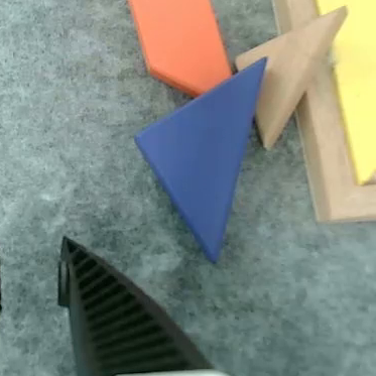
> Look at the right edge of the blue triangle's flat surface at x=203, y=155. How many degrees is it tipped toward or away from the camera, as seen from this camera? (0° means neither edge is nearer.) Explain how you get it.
Normal (right, down, forward): x=0.11, y=-0.07, z=-0.99
Result: 8 degrees away
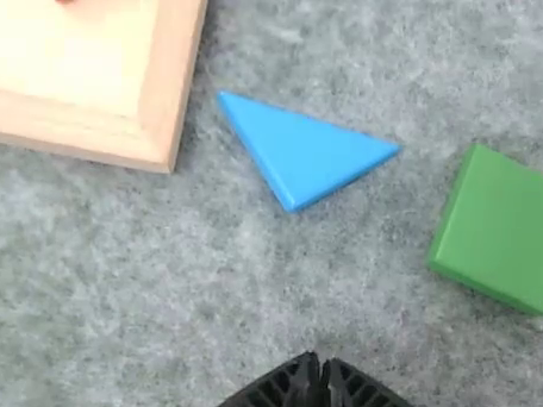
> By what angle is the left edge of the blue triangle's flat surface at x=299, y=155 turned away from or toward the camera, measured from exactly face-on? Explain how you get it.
Normal (right, down, forward): x=0.07, y=-0.27, z=-0.96
Result: 7 degrees toward
